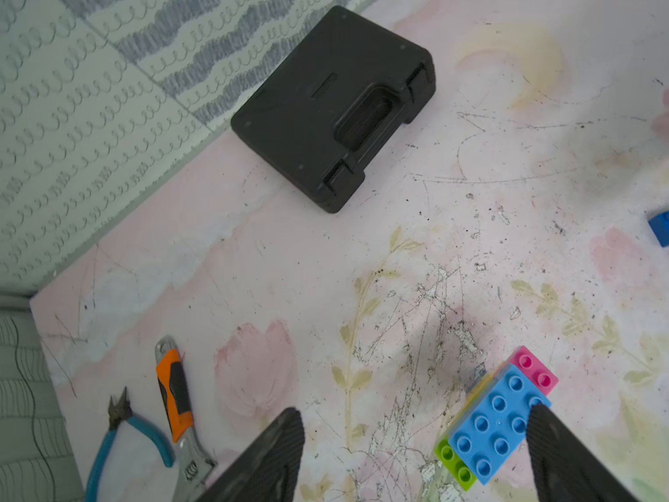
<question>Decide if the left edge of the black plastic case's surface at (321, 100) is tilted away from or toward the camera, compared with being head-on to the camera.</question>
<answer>Away</answer>
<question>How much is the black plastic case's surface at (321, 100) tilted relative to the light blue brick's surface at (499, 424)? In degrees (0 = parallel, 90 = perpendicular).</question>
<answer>1°</answer>
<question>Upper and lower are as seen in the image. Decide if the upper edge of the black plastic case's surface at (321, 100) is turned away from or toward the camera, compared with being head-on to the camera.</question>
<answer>Away</answer>
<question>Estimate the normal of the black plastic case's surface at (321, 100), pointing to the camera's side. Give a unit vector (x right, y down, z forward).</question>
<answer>x=-0.41, y=-0.29, z=-0.87</answer>
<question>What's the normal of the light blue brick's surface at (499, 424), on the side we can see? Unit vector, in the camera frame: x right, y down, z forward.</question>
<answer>x=-0.39, y=-0.31, z=-0.87</answer>
